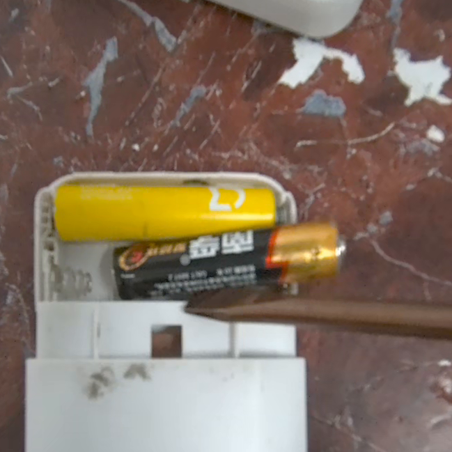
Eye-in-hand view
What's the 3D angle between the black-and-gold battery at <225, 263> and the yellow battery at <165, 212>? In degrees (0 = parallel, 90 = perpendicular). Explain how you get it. Ends: right <344, 252>; left <114, 273>
Axis, left to right (right, down, forward): (0.98, -0.09, -0.17)
Other ends: right <276, 207>; left <54, 217>
Other axis, left to right: (1.00, -0.03, 0.03)
Result: 12°
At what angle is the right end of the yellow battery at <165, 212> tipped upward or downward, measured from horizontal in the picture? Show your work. Ends: right <276, 207>; left <54, 217>
Result: 3° upward
